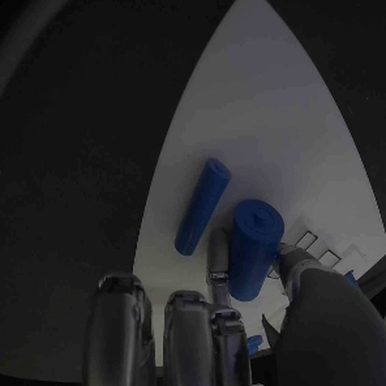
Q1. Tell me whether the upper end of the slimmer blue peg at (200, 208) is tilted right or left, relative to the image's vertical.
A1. Right.

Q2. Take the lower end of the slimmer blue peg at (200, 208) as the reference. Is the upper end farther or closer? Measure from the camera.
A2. Closer.

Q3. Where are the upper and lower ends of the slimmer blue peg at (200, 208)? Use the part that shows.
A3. (220, 163) and (182, 255)

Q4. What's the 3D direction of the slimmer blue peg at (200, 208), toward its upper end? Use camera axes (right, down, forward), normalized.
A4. (0.38, -0.82, -0.43)

